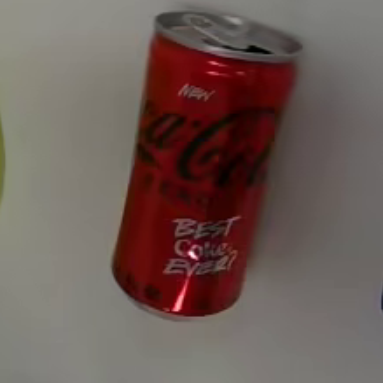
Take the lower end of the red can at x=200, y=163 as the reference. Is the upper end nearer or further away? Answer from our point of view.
nearer
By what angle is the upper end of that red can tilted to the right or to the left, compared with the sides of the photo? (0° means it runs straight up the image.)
right by 11 deg
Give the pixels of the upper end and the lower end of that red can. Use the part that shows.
x=230, y=15 and x=170, y=315
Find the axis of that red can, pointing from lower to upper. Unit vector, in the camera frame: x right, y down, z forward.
[0.18, -0.89, -0.43]
